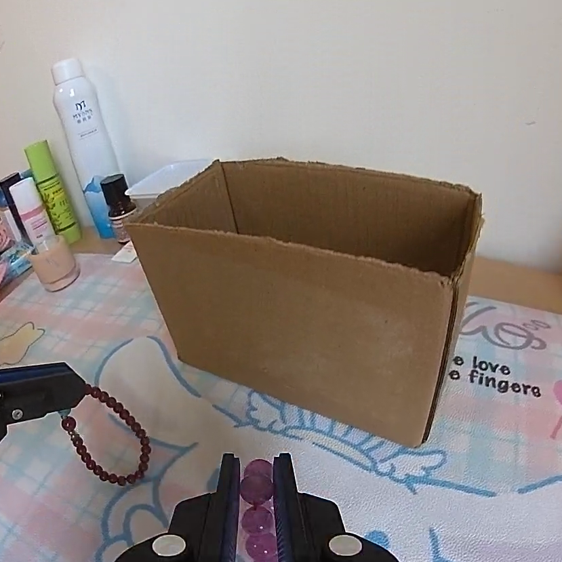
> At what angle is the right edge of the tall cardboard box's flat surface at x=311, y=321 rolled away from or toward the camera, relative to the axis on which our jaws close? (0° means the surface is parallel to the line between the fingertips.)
toward the camera by 32°
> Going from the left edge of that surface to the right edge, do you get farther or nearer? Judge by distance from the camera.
nearer
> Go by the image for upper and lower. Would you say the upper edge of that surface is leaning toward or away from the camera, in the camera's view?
toward the camera
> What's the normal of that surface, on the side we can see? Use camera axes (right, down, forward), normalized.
x=-0.49, y=0.56, z=-0.67
